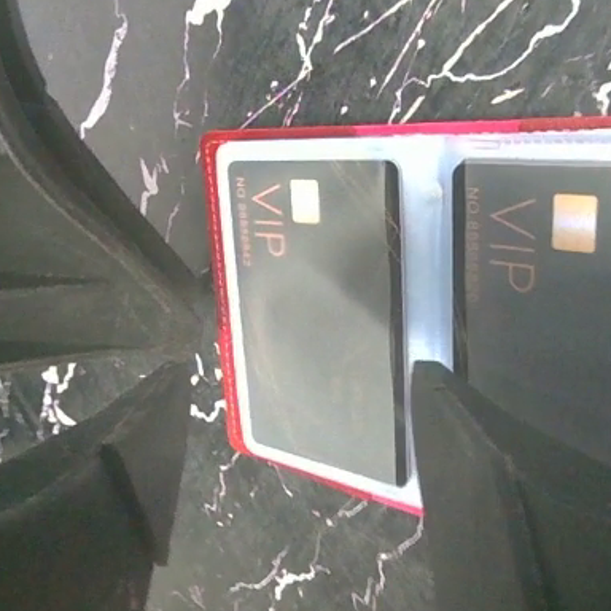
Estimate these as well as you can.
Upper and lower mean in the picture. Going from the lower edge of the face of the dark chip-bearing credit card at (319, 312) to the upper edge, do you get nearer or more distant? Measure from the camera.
nearer

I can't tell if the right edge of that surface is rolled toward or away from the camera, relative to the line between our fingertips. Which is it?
toward

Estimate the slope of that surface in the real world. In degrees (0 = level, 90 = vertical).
2 deg

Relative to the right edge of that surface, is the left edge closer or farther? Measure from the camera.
farther

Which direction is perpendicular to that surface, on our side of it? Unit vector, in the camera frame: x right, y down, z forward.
x=-0.65, y=0.26, z=-0.71

